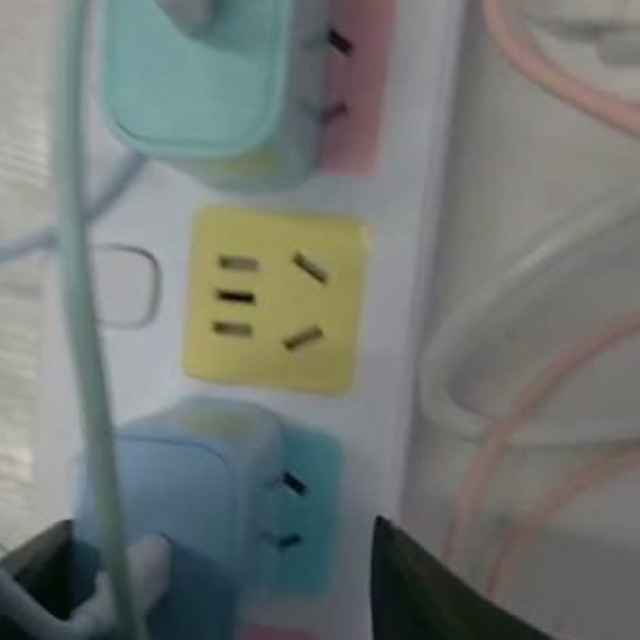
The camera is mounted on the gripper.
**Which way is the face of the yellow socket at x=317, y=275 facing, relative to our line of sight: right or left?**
right

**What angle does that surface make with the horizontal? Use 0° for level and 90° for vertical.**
18 degrees

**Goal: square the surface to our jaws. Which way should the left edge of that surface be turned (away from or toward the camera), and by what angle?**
turn it away from the camera by 6 degrees

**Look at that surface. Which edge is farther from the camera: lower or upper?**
upper

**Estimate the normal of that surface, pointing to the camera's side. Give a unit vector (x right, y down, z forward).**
x=0.16, y=-0.11, z=-0.98

